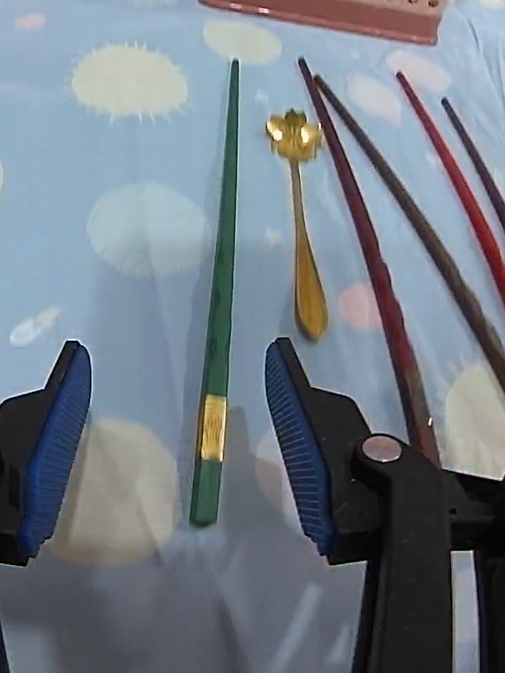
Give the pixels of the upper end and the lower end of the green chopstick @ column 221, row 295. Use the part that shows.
column 235, row 59 and column 200, row 528

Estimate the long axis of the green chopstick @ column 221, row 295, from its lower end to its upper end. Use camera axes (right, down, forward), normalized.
x=0.02, y=-0.86, z=0.52

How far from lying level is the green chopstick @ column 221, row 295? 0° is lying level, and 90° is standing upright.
2 deg.

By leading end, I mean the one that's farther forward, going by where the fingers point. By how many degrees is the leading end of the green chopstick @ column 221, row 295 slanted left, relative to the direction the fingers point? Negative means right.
-8

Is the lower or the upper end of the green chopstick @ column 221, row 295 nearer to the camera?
Lower.

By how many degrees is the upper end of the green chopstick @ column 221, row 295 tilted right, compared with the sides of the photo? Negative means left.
4

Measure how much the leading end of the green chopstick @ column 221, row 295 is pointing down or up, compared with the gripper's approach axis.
Up by 31 deg.

